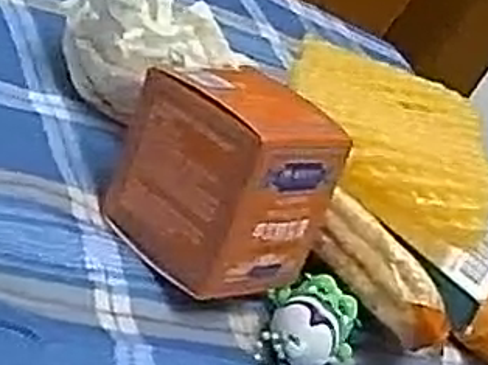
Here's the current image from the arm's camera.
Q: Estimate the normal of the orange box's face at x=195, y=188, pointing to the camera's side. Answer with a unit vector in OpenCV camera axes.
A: (-0.58, 0.06, -0.81)
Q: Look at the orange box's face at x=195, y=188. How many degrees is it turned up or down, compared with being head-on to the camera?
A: 5 deg down
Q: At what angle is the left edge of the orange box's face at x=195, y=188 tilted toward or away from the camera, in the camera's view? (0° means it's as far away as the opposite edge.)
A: 38 deg away
